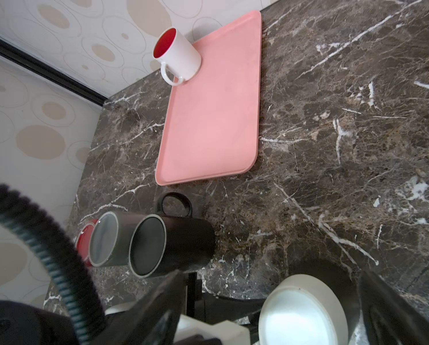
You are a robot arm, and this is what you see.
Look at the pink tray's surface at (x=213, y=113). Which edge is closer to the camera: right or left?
right
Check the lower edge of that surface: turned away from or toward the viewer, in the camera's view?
toward
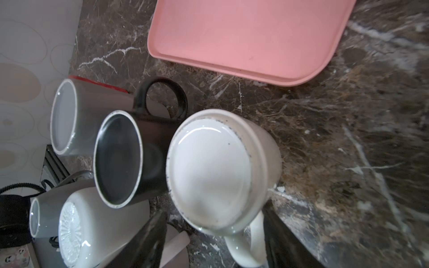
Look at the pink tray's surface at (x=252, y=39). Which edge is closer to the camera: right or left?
right
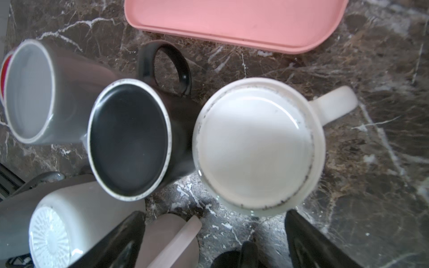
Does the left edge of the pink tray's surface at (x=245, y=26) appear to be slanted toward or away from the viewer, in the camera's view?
away
